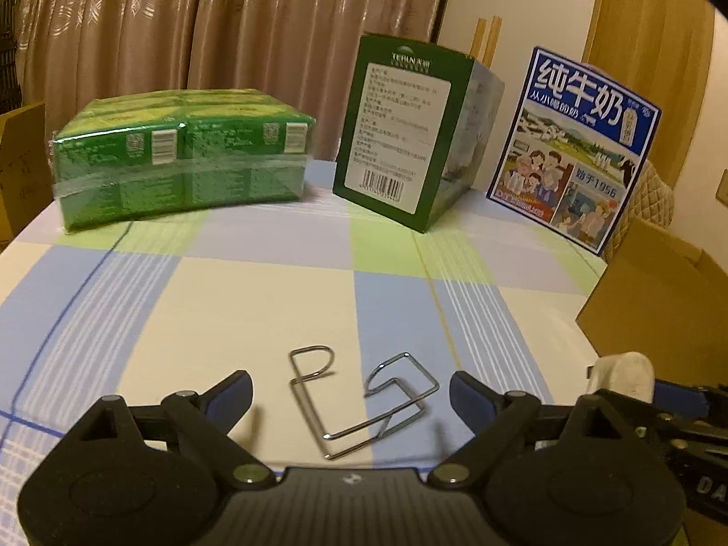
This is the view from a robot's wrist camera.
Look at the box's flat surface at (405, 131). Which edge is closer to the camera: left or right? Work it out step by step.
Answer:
Normal (right, down, forward): (-0.48, 0.42, -0.77)
Result: The right edge
